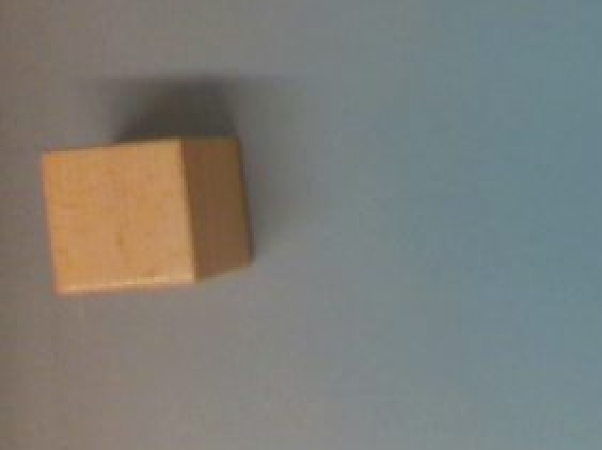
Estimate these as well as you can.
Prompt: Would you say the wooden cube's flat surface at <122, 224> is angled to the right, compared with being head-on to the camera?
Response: No.

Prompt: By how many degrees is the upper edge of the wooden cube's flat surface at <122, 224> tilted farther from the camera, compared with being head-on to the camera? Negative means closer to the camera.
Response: -4

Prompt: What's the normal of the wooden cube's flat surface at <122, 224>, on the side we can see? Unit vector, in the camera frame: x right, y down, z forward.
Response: [-0.33, 0.06, -0.94]

